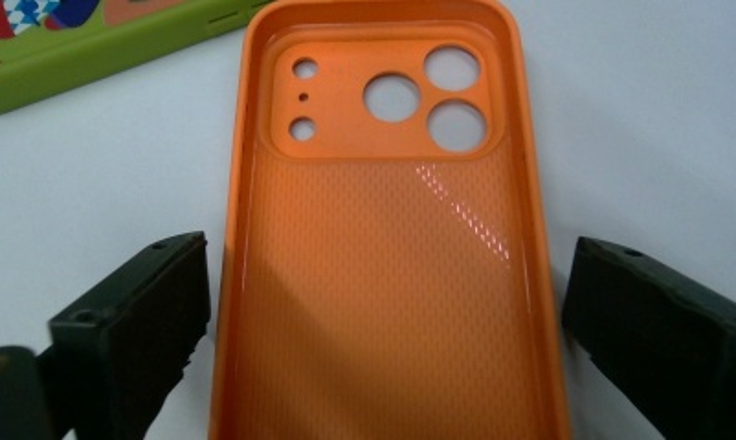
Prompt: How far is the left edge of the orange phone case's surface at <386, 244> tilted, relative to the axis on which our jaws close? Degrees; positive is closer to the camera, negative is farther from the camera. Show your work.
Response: Normal (right, down, forward): [-0.01, -0.29, -0.96]
Line between the fingertips: [1.00, 0.01, 0.06]
Result: -4

